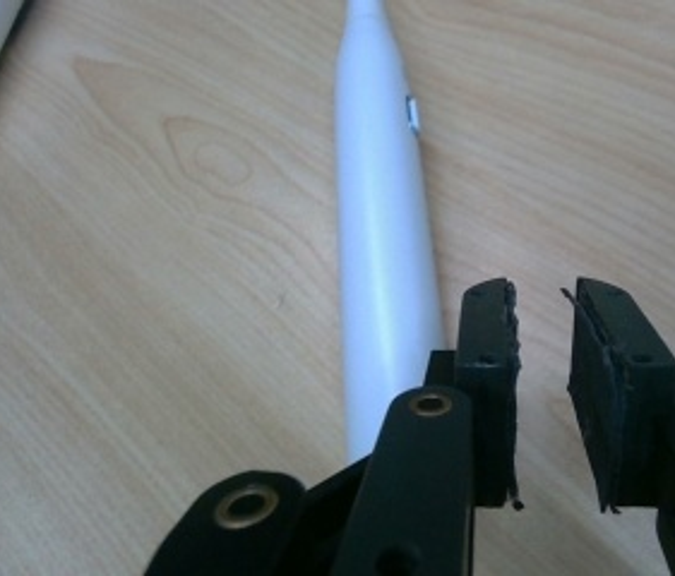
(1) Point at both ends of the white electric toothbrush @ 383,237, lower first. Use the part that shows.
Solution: 395,455 and 370,0
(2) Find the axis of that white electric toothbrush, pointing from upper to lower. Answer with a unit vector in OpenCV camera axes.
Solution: [0.01, 0.91, -0.42]
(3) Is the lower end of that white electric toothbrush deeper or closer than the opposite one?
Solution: closer
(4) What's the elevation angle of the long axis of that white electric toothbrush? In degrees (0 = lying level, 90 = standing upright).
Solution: 2 degrees
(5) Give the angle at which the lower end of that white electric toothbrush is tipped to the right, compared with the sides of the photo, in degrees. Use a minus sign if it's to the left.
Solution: 3
